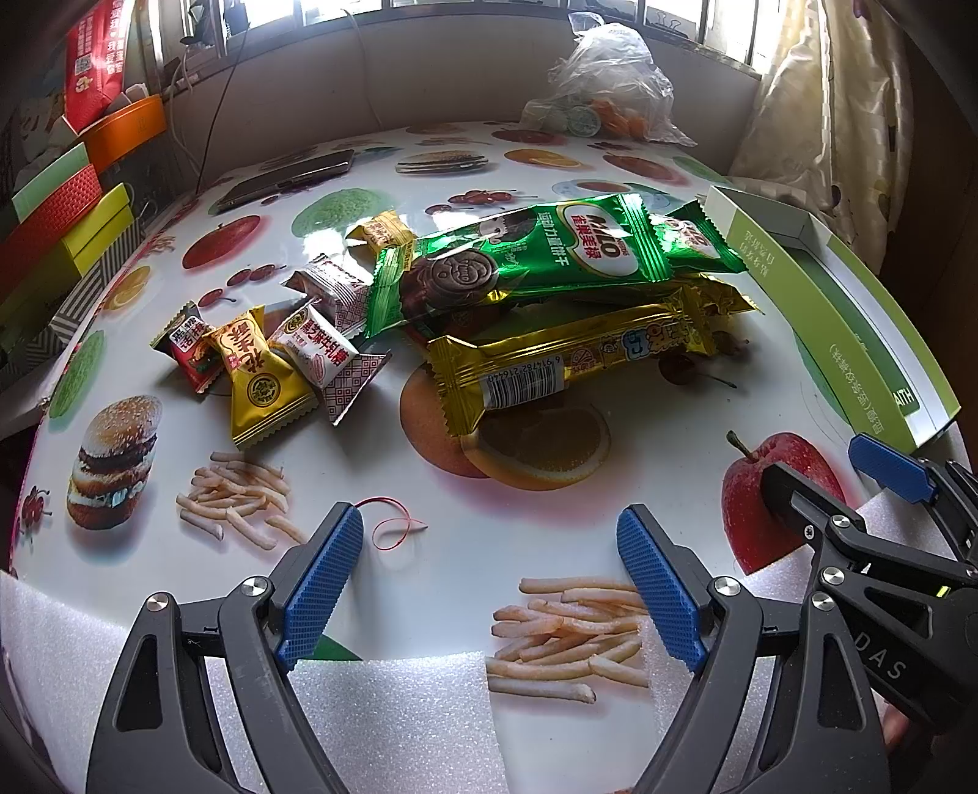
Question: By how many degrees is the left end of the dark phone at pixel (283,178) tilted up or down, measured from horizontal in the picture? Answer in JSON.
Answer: {"direction": "down", "degrees": 18}

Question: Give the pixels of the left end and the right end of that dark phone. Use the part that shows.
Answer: (214,205) and (355,159)

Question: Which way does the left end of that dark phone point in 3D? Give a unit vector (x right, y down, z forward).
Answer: [-0.98, 0.17, -0.12]

